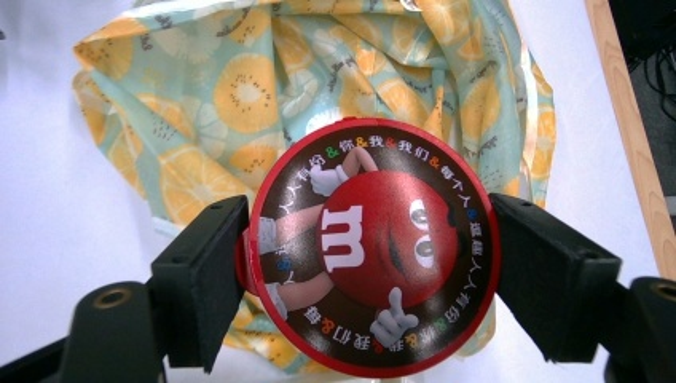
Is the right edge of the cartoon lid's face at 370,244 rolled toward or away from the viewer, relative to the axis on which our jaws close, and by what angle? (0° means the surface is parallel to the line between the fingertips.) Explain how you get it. Normal (right, down, forward): x=0.06, y=-0.08, z=-0.99
Line between the fingertips: x=1.00, y=0.01, z=0.01
Result: away by 3°
